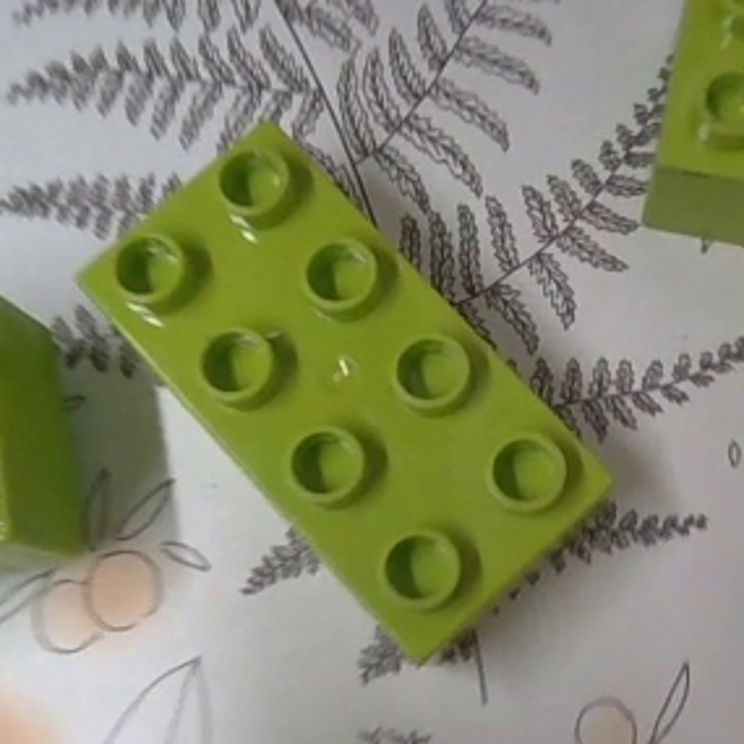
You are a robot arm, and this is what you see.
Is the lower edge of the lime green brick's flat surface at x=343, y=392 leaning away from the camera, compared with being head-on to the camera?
No

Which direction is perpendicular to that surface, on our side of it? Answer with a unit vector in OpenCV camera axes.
[-0.13, -0.29, -0.95]

